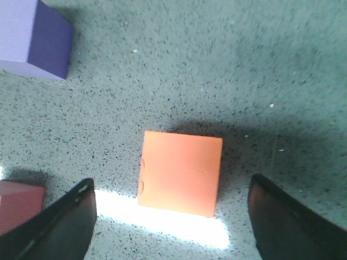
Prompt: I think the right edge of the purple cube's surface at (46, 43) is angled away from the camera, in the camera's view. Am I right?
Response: Yes.

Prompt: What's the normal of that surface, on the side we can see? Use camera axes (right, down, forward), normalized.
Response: x=0.97, y=0.13, z=-0.19

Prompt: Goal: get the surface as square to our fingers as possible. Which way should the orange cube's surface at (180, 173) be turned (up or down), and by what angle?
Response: Turn it down by 26 deg.

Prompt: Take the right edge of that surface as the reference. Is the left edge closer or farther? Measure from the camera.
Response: Farther.

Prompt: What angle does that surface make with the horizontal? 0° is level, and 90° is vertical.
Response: 1 deg.

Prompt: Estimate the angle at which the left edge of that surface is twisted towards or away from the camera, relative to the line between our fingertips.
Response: Away from the camera by 10 deg.

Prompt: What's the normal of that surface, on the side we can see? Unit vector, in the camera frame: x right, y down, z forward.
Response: x=-0.19, y=-0.07, z=-0.98

